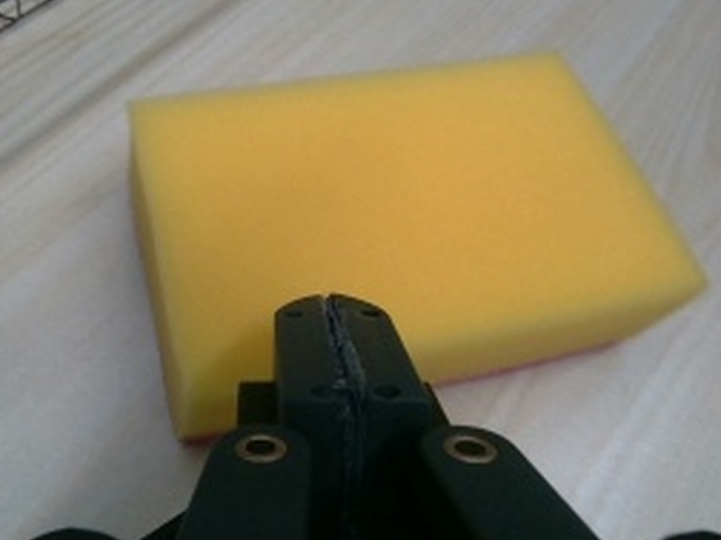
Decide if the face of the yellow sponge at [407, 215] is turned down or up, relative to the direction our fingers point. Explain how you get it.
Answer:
Normal (right, down, forward): x=0.20, y=-0.45, z=-0.87
Fingers: x=-0.13, y=-0.25, z=0.96
Result: up
